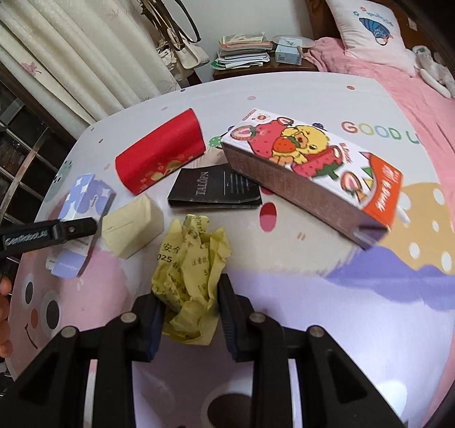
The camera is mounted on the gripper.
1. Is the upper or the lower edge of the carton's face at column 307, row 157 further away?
upper
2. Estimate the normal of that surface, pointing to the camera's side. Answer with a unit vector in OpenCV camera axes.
[-0.24, -0.46, -0.86]
